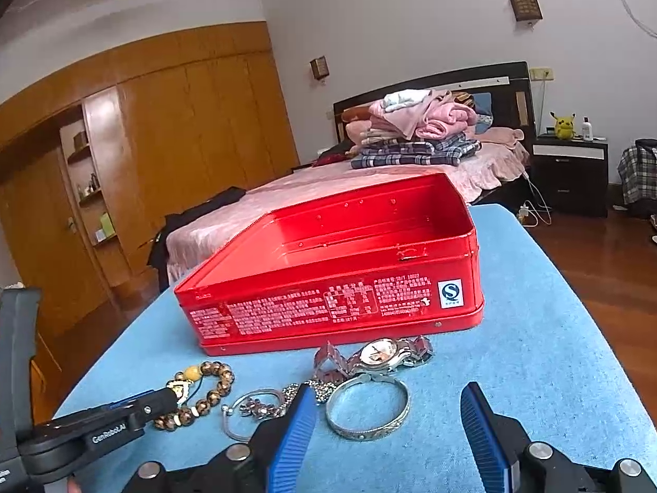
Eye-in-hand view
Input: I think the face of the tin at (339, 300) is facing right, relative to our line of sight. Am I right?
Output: no
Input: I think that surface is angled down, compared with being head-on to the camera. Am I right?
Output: yes
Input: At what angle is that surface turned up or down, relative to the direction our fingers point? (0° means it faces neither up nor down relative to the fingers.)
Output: down by 17 deg
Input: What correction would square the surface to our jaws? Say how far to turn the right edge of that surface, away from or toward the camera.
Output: turn it away from the camera by 4 deg
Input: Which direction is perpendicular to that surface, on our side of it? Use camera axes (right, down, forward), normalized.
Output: (-0.24, 0.36, -0.90)
